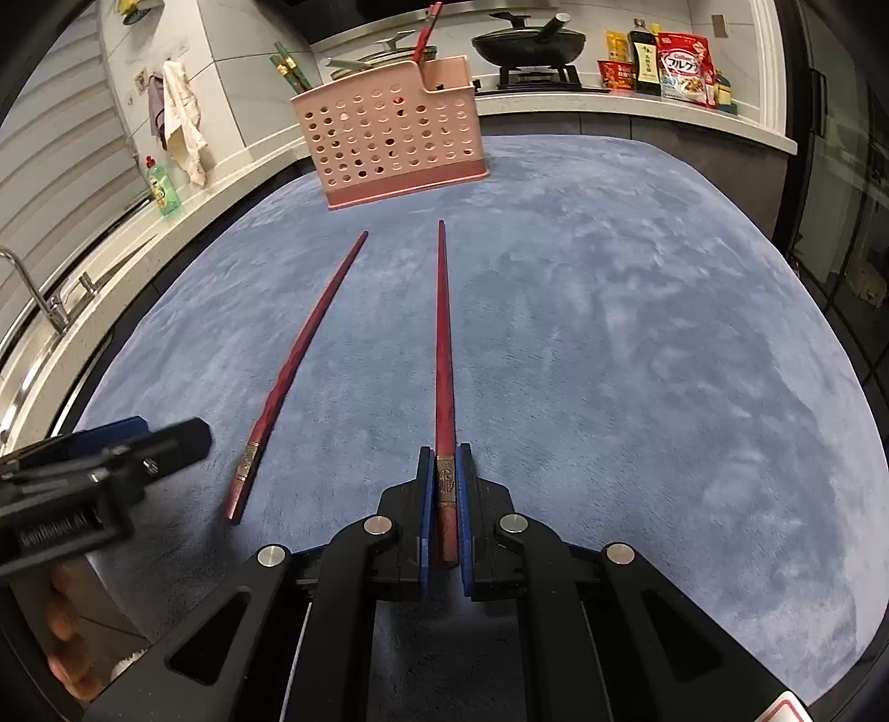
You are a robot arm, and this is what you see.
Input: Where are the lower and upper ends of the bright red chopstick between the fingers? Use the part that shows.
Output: x=448, y=565 and x=441, y=220
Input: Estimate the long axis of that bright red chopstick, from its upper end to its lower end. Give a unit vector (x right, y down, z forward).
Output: x=0.02, y=0.73, z=-0.68
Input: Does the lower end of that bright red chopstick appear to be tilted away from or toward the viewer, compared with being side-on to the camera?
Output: Toward the viewer
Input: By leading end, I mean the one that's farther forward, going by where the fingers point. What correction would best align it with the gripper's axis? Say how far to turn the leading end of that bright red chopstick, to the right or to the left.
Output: Turn it 1 degree to the right
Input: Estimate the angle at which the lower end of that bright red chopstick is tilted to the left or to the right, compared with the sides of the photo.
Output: 1 degree to the right
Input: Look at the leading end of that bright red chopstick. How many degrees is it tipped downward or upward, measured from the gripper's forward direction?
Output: 34 degrees upward
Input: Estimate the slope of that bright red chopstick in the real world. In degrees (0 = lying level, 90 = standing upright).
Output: 1 degree
